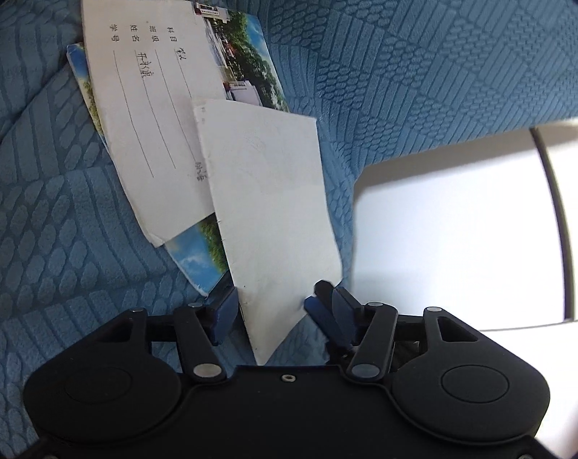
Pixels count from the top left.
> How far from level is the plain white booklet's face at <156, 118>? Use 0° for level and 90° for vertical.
0°.
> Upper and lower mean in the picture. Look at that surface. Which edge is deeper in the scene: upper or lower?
Upper.
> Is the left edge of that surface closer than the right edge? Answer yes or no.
Yes.
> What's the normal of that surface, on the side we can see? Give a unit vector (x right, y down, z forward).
x=0.81, y=-0.09, z=-0.58
